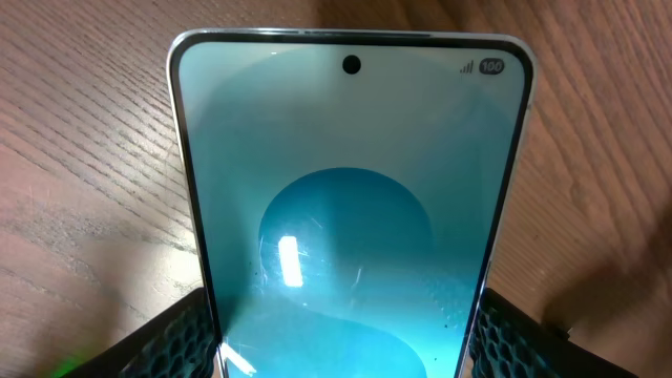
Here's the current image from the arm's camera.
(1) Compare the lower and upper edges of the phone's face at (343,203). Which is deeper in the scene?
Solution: Lower.
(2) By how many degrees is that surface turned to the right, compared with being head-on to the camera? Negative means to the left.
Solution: -1
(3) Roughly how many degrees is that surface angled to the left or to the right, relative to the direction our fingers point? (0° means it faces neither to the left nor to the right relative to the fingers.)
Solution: 2° left.
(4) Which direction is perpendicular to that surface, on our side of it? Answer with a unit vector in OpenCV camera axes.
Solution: (-0.04, 0.39, -0.92)
